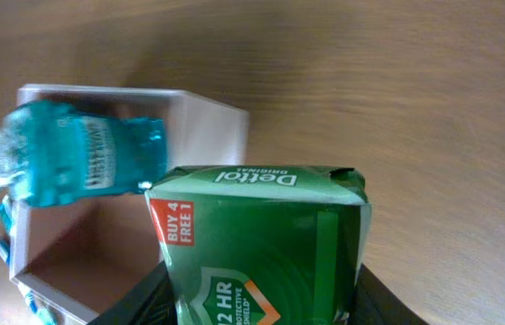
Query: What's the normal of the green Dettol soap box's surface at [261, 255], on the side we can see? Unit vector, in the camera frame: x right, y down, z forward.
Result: (-0.19, 0.27, -0.94)
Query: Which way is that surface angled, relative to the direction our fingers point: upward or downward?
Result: up
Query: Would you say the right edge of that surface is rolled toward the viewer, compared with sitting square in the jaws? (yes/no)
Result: yes
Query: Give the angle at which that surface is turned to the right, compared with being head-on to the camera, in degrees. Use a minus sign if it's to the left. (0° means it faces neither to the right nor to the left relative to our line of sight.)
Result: -11
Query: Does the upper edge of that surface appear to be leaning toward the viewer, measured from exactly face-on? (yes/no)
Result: yes
